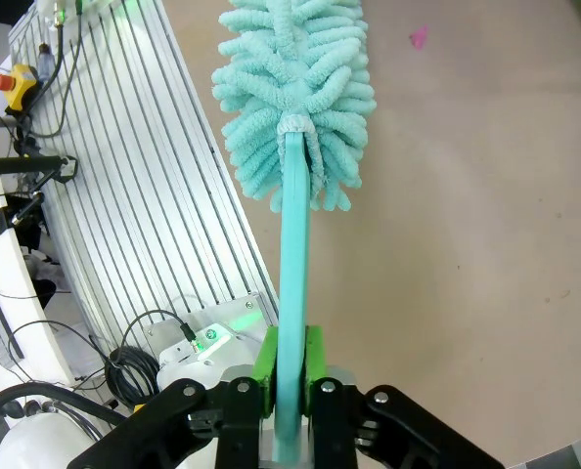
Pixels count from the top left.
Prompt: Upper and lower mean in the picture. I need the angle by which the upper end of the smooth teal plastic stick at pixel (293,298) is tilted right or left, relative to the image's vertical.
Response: 2 deg right

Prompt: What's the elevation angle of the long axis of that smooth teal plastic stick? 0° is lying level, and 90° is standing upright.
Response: 20 deg

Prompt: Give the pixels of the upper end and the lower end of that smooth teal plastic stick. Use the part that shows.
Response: (296,133) and (285,464)

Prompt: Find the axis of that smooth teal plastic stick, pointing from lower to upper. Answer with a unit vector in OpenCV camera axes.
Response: x=0.03, y=-0.99, z=0.16

